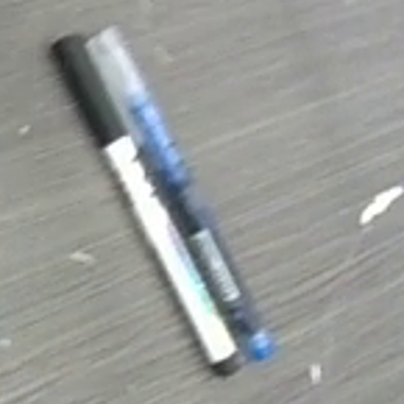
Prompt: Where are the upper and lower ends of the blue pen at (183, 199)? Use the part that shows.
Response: (99, 33) and (264, 360)

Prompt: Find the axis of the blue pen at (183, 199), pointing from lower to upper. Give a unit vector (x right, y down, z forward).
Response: [-0.46, -0.88, -0.11]

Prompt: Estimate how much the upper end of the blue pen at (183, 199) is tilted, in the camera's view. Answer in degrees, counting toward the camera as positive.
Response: 6

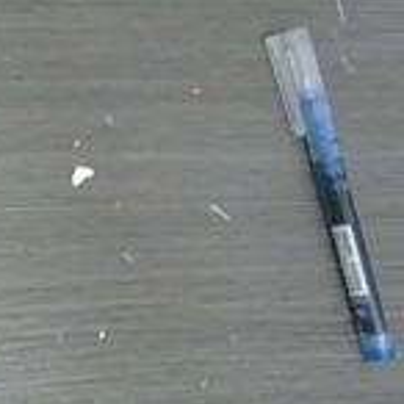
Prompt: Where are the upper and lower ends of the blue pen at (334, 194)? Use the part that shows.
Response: (287, 31) and (382, 361)

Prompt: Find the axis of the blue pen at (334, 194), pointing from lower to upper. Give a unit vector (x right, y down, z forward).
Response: [-0.24, -0.97, -0.02]

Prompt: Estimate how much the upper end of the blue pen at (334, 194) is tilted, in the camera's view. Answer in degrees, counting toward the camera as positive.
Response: 2

